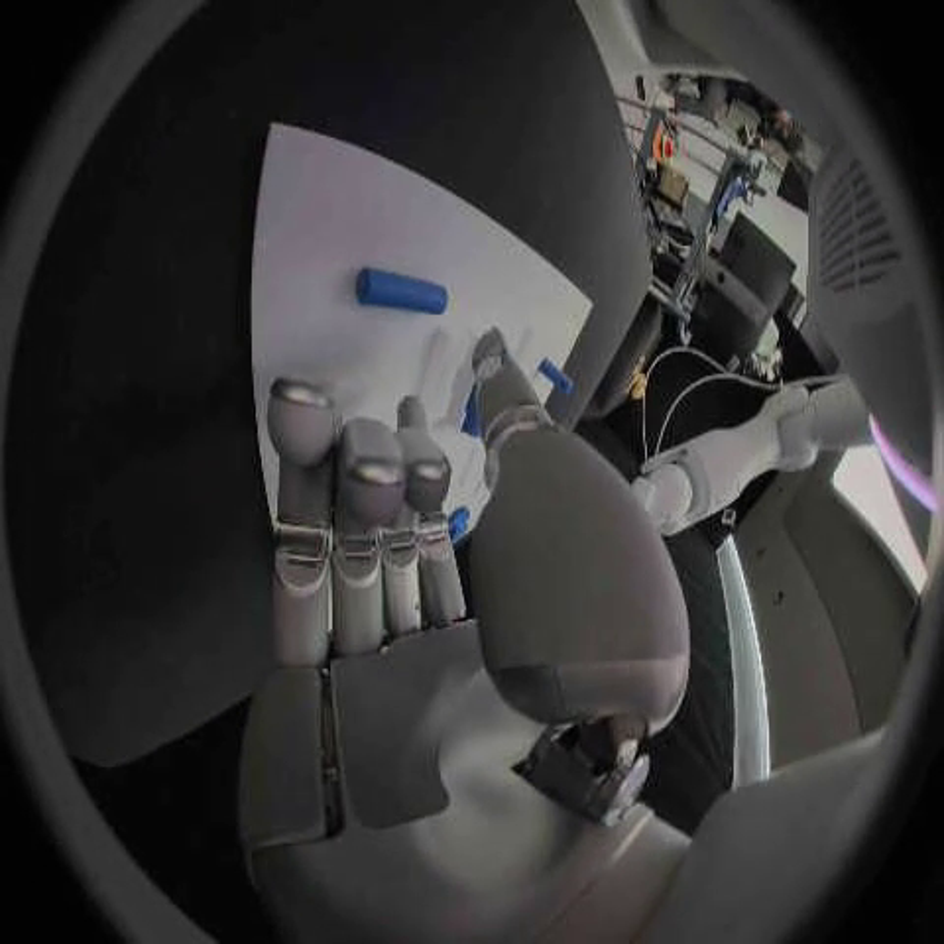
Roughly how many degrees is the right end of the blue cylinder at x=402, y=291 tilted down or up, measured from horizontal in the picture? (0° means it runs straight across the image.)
Down by 12°.

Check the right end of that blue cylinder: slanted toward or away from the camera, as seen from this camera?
Away.

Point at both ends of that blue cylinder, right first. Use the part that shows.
x=446, y=302 and x=357, y=283

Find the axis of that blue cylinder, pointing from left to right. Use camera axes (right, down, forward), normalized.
[0.66, -0.20, 0.73]

